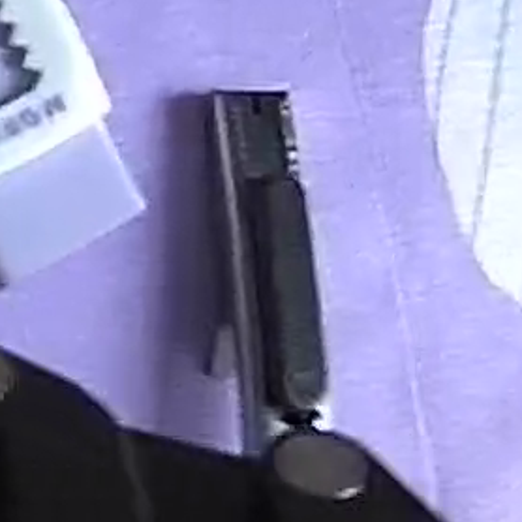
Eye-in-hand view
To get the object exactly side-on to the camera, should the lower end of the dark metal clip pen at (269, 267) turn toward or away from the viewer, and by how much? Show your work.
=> Ends: lower (283, 448); upper (246, 86)
Axis, upper to lower (right, down, forward): x=0.13, y=0.97, z=-0.21
Result: Turn it away from the viewer by 12°.
